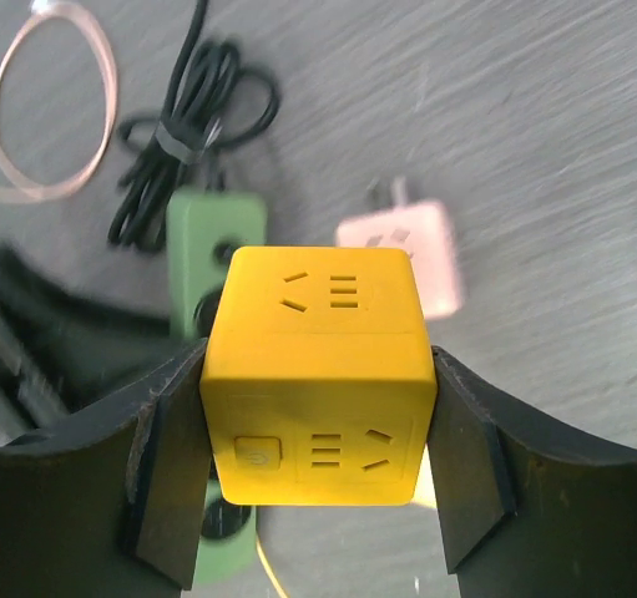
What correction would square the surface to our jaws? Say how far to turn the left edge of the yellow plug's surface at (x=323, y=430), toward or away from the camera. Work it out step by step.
Normal (right, down, forward): [-0.02, 0.55, -0.84]
Line between the fingertips: [1.00, 0.01, -0.03]
Result: turn it away from the camera by 1 deg
